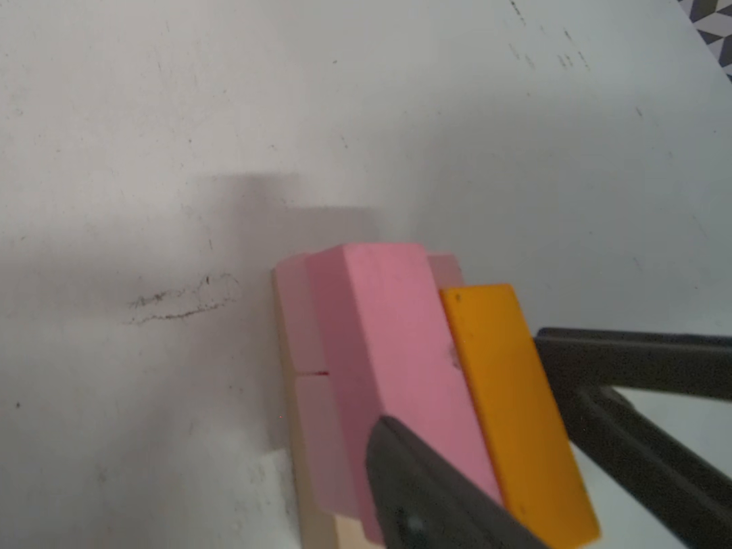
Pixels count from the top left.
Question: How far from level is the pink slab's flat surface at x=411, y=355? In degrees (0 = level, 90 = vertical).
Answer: 2°

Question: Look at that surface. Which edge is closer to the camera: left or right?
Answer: The left edge

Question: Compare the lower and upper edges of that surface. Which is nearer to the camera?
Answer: The lower edge

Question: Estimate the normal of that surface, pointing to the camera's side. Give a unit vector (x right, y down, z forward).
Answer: x=0.70, y=-0.24, z=-0.67

